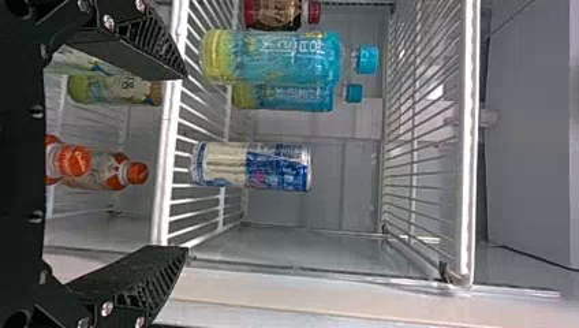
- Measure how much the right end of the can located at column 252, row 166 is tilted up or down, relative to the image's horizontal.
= Down by 2°
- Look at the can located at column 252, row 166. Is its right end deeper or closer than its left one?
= Closer
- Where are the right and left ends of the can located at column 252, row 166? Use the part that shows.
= column 311, row 168 and column 190, row 163
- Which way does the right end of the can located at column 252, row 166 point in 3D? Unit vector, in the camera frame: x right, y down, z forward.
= x=1.00, y=0.04, z=-0.08
